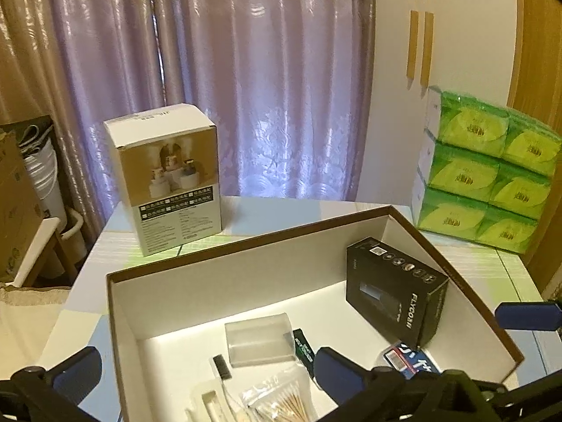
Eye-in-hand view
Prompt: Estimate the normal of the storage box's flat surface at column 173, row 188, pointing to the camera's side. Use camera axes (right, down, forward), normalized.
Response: x=0.54, y=0.52, z=-0.67

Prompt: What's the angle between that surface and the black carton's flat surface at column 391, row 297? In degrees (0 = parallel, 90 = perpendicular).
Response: 90°

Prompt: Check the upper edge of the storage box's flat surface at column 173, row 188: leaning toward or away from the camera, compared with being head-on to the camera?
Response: Toward

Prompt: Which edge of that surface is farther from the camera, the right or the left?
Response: Right

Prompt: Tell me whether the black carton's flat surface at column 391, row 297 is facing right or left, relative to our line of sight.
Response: Left

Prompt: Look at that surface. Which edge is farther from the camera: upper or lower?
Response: Lower

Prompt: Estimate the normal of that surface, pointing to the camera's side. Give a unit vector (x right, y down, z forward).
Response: x=-0.84, y=0.26, z=-0.47

